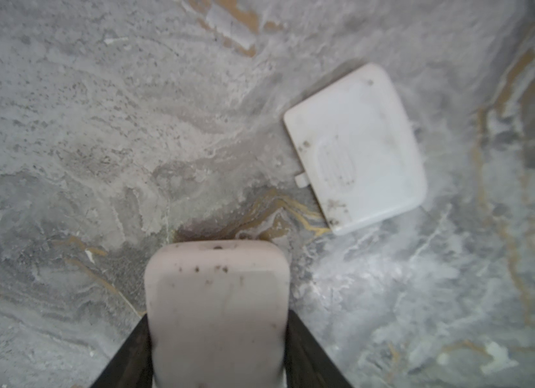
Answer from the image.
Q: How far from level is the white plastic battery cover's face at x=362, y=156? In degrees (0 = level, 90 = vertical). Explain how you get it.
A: Normal (right, down, forward): [0.02, 0.21, -0.98]
Up: [0.07, 0.18, -0.98]
Result: 4 deg
